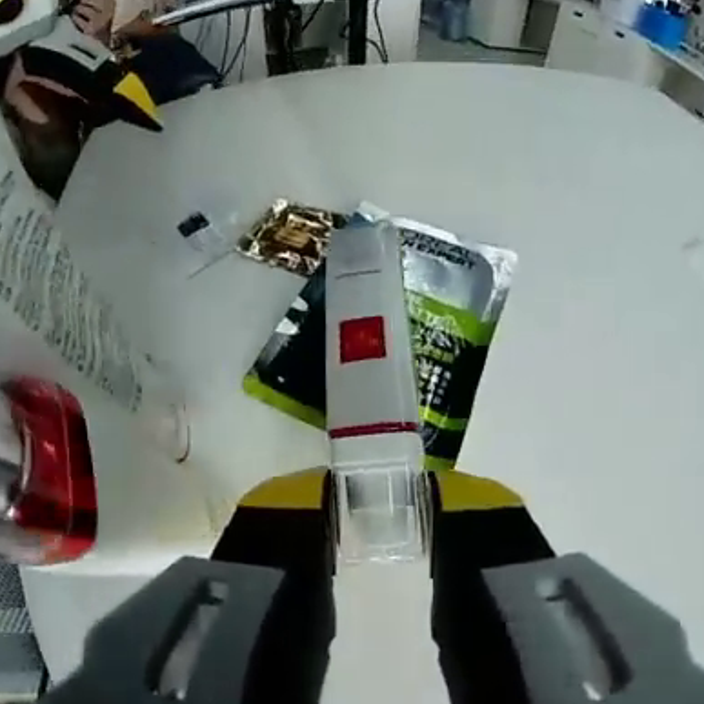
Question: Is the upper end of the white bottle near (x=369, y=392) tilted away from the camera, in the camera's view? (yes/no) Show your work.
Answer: Ends: upper (x=360, y=218); lower (x=381, y=563)
Axis, lower to upper (right, down, forward): x=-0.03, y=-0.92, z=0.40
Result: yes

